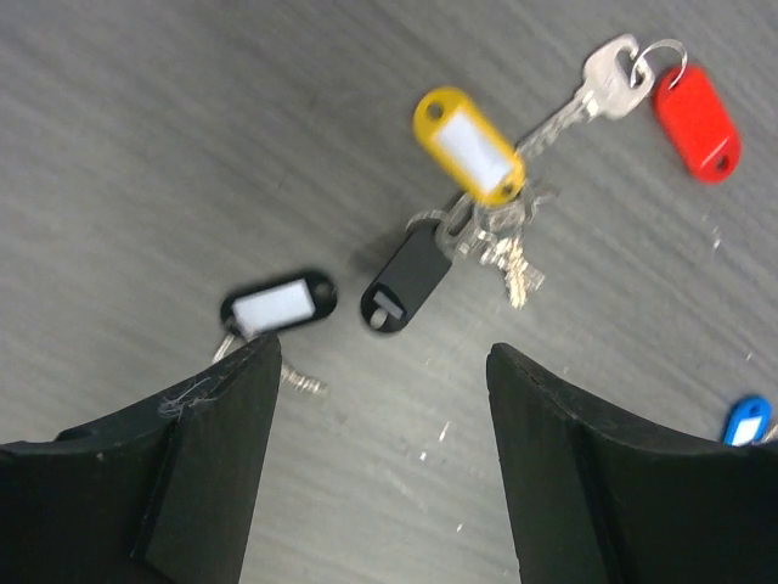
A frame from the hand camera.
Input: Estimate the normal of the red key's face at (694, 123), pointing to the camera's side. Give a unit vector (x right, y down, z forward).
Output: x=0.08, y=0.36, z=-0.93
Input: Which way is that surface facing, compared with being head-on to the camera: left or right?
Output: right
